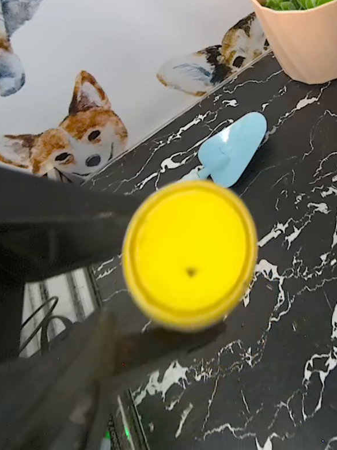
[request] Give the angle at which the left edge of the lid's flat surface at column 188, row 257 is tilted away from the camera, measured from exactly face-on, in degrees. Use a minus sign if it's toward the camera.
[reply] 7
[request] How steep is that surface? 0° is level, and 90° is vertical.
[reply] 22 degrees
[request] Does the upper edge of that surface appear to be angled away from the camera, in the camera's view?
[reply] yes
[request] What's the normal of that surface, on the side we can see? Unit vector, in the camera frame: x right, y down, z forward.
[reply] (-0.16, -0.23, -0.96)
